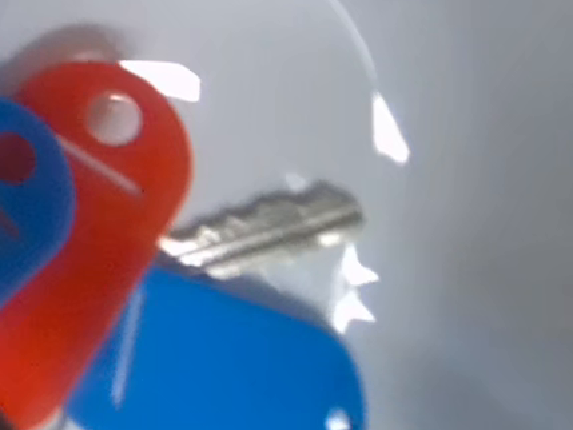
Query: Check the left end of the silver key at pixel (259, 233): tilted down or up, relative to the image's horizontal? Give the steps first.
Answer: Ends: left (167, 261); right (359, 204)
Result: Down.
